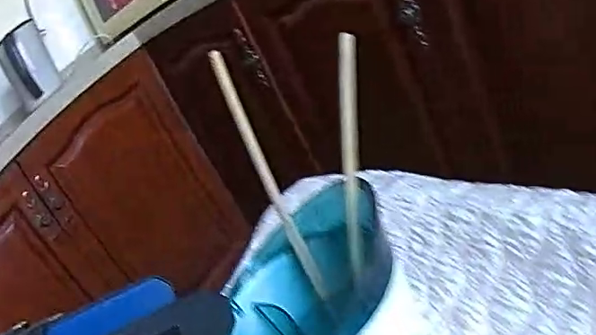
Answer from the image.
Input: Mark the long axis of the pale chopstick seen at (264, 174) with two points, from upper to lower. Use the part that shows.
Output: (213, 49) and (325, 297)
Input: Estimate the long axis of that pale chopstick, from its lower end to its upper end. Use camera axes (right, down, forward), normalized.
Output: [-0.43, -0.90, -0.02]
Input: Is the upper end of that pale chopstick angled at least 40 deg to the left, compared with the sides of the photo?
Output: no
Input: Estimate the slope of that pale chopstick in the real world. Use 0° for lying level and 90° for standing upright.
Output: 67 deg
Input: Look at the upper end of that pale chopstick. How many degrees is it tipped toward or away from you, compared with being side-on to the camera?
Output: 0 deg
